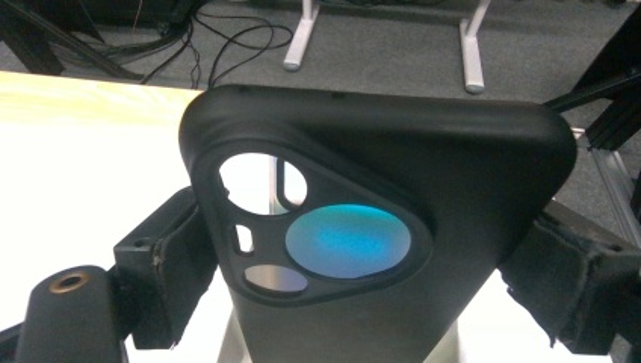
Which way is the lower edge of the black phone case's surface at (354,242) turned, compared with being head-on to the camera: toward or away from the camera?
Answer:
Away.
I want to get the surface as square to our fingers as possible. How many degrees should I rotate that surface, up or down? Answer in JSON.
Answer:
{"turn": "up", "degrees": 18}
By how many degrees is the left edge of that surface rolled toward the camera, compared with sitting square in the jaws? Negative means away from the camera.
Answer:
-2
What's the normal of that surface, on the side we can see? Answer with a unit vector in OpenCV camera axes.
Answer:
[-0.04, 0.59, -0.81]
